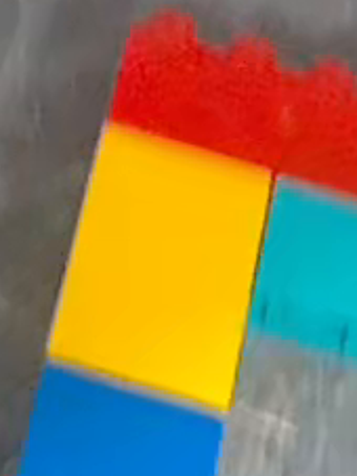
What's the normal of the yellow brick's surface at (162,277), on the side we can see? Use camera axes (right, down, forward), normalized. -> (0.12, -0.23, -0.97)
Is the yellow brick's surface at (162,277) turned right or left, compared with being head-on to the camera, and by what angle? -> 6 deg right
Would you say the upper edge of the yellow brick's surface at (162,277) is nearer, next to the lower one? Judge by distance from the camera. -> no
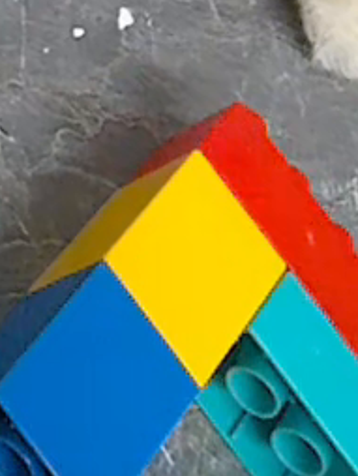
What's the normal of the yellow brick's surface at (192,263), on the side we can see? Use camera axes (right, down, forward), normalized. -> (0.60, -0.28, -0.75)
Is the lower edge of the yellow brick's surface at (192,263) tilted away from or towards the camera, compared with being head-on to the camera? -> towards the camera
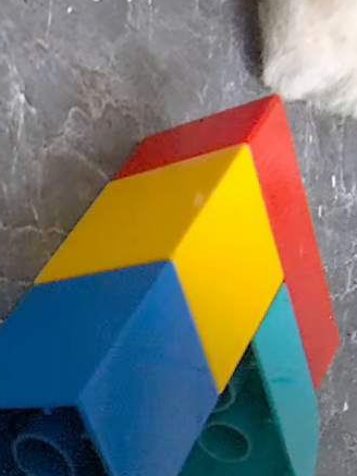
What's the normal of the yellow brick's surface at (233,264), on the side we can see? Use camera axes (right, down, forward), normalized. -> (0.88, -0.14, -0.46)
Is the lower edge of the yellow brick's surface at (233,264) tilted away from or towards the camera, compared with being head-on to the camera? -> towards the camera
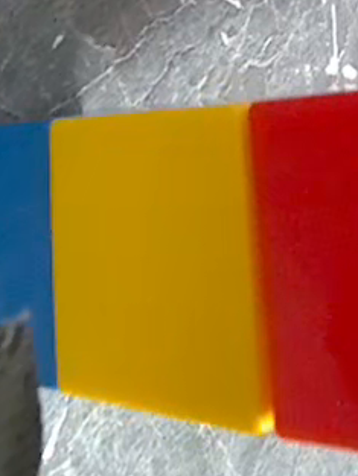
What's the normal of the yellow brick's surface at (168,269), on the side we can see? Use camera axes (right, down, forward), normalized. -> (-0.79, 0.12, -0.60)
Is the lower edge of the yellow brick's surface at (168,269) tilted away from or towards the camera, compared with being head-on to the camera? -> away from the camera
